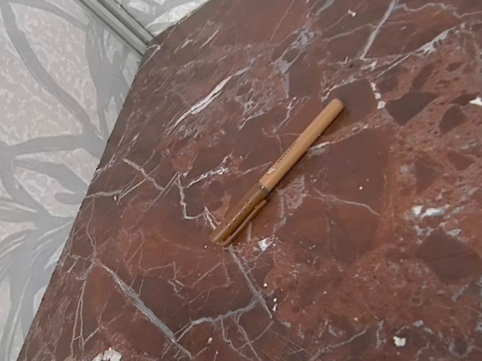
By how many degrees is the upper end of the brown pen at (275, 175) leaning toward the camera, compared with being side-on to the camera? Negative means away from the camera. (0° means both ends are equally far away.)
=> 2
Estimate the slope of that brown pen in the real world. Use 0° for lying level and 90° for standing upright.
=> 0°
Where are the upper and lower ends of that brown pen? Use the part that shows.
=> (340, 100) and (215, 243)
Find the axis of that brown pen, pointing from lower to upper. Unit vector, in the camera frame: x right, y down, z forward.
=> x=0.67, y=-0.74, z=-0.08
